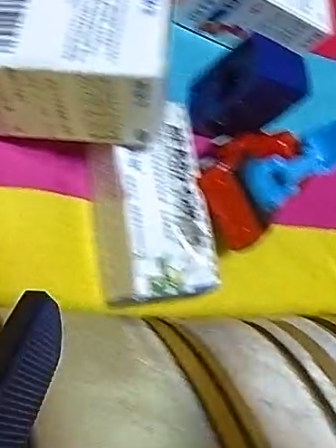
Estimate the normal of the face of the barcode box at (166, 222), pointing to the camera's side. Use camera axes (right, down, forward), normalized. (0.50, -0.27, -0.83)
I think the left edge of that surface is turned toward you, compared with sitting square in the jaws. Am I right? yes
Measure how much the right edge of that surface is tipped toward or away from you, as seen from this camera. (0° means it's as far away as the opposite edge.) away by 31 degrees
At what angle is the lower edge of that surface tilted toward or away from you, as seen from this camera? toward by 18 degrees
